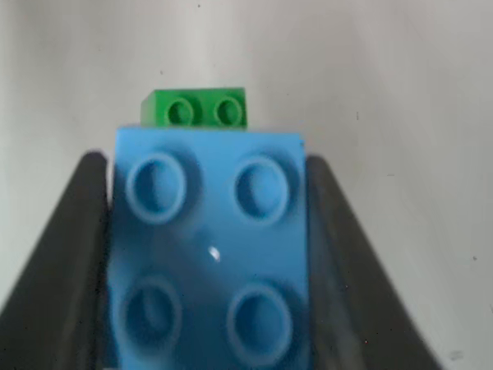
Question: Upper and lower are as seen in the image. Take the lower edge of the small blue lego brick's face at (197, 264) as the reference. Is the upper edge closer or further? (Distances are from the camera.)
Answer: Closer

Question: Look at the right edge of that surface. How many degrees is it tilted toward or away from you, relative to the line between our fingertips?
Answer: 3° away

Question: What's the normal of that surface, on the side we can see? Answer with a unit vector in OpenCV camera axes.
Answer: (0.12, 0.08, -0.99)

